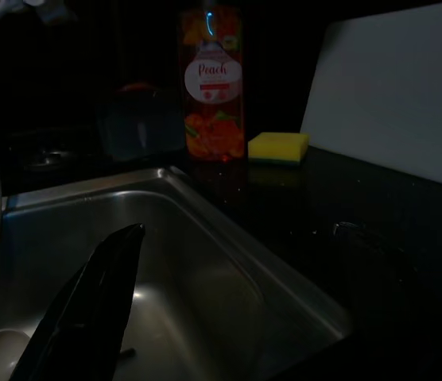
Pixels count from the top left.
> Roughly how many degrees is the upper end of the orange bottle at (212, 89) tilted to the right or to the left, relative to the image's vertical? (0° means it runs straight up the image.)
5° to the left.
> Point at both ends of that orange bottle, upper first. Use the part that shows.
(204, 6) and (218, 162)
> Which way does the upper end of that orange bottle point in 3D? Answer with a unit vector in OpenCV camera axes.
x=-0.08, y=-0.92, z=-0.38
